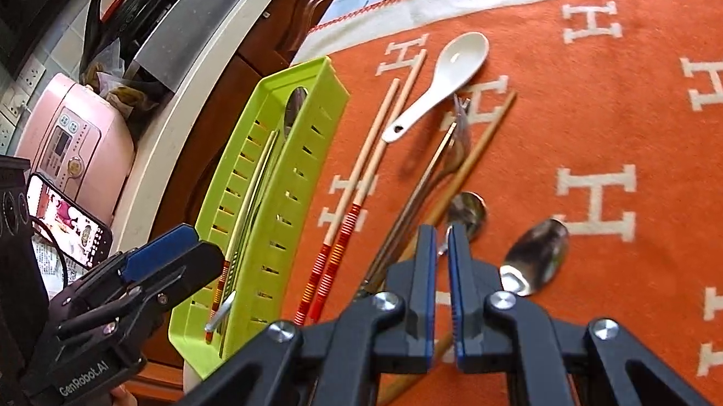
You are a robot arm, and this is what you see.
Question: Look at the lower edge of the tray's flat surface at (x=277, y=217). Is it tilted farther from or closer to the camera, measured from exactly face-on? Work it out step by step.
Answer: Normal (right, down, forward): x=0.82, y=0.07, z=-0.56
Result: Farther from the camera

